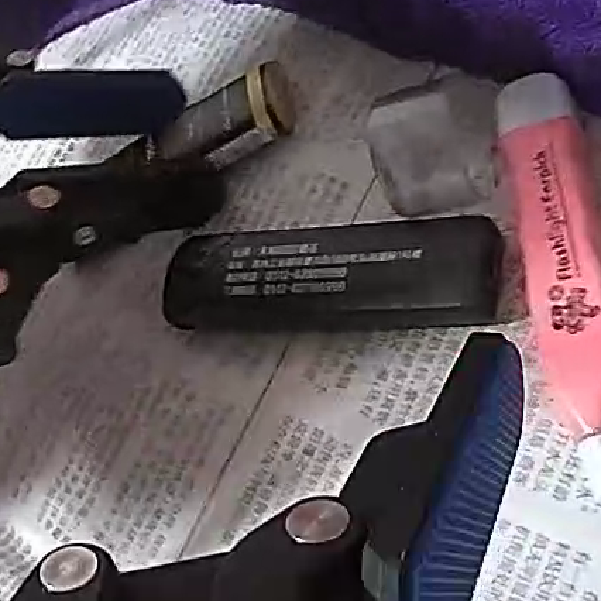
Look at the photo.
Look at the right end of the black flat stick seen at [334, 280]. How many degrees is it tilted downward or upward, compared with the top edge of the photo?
3 degrees upward
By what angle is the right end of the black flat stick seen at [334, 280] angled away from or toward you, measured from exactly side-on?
31 degrees toward me
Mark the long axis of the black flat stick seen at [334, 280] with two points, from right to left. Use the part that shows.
[509, 270] and [160, 286]
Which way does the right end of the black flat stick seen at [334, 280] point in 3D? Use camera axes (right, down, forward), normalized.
(0.85, -0.04, -0.53)
